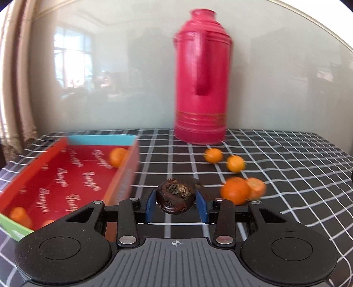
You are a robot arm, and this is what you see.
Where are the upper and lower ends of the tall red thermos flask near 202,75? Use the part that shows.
201,8 and 201,144
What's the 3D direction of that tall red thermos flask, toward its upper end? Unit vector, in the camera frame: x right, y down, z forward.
(-0.02, -0.90, -0.43)
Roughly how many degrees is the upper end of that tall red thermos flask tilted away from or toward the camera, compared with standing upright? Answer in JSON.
{"direction": "toward", "degrees": 2}
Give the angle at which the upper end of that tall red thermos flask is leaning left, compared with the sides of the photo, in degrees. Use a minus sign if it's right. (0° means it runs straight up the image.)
0
